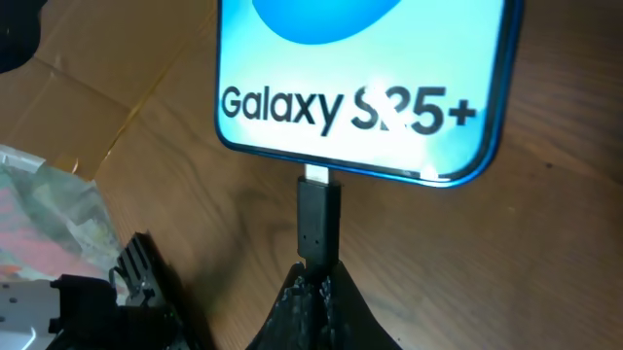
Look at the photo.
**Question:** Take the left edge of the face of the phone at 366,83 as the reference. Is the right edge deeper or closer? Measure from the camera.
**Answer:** Closer.

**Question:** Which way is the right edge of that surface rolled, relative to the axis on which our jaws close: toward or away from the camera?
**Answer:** Toward.

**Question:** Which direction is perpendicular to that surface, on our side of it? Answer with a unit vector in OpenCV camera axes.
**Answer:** (-0.49, 0.08, -0.87)

